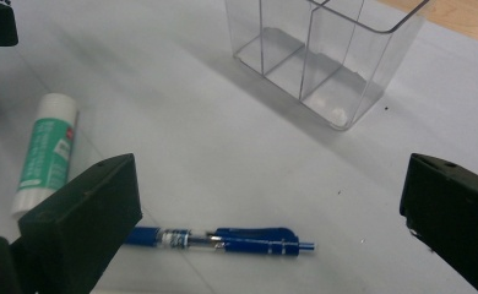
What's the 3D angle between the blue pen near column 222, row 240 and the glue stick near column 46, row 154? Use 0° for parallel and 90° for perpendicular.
79°
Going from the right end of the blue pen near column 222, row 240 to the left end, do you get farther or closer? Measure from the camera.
farther
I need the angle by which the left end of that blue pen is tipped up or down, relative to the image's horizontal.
2° up
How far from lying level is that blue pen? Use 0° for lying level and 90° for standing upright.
1°
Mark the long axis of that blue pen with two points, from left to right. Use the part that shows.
column 126, row 237 and column 315, row 243
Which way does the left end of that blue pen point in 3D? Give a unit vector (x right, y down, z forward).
(-0.99, 0.00, 0.12)
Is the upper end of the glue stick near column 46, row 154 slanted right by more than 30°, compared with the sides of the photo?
no
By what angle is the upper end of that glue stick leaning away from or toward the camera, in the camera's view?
31° away
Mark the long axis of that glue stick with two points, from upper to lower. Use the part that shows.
column 65, row 95 and column 27, row 218
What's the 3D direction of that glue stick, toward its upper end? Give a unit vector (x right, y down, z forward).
(-0.13, -0.83, 0.54)
